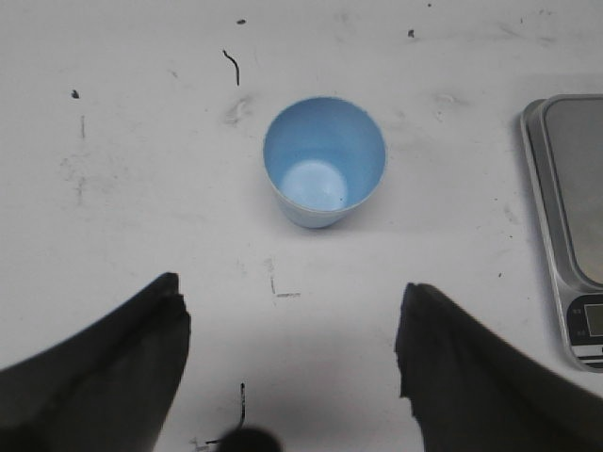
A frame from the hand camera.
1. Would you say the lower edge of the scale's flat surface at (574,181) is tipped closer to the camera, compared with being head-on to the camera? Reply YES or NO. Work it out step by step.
Normal (right, down, forward): (0.01, -0.23, -0.97)
Result: YES
